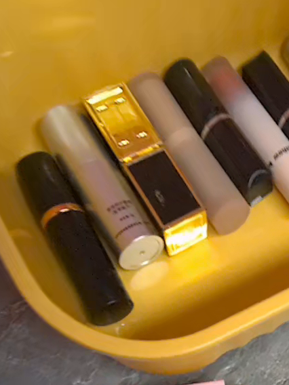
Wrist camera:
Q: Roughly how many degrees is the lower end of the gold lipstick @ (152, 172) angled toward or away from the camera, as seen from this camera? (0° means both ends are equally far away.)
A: 37° toward
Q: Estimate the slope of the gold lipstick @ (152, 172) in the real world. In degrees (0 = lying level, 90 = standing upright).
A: 1°
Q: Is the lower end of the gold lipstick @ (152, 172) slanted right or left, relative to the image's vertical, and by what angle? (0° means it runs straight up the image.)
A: 30° right
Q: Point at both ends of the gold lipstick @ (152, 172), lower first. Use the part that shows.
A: (194, 245) and (104, 87)
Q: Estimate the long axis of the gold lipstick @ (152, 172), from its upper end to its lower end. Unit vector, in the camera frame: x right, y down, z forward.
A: x=0.41, y=0.71, z=-0.58
